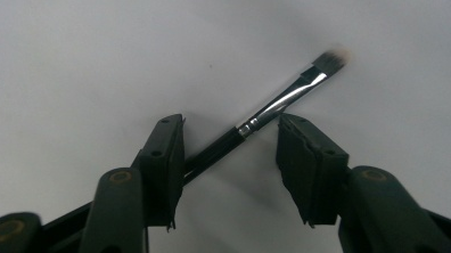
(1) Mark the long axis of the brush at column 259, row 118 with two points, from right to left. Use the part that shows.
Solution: column 348, row 51 and column 180, row 178
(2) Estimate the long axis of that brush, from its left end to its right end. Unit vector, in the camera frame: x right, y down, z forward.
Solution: [0.79, -0.61, -0.07]
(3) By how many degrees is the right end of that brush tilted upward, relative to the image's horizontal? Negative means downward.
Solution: 37
